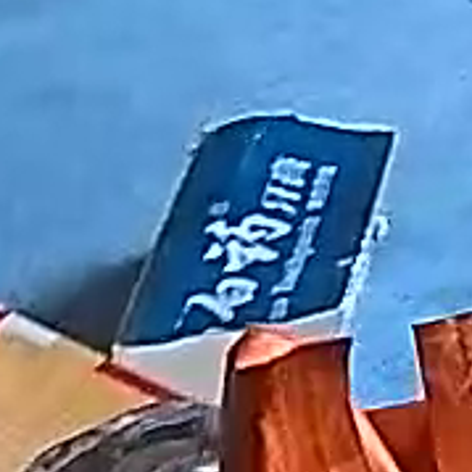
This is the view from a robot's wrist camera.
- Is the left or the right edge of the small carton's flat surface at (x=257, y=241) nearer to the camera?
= right
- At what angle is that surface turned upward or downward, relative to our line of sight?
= 53° up
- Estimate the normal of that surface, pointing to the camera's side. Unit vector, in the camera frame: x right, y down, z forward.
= x=-0.20, y=-0.79, z=-0.59
